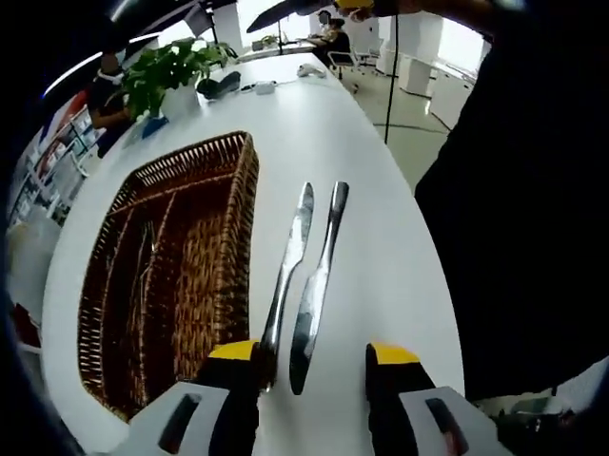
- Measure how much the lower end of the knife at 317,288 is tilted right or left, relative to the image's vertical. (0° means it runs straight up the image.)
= 14 degrees left
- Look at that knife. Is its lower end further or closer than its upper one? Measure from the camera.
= Closer
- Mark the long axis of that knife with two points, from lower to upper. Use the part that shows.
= 289,393 and 343,182
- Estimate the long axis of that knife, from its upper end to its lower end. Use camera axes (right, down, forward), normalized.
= x=-0.27, y=0.82, z=-0.51
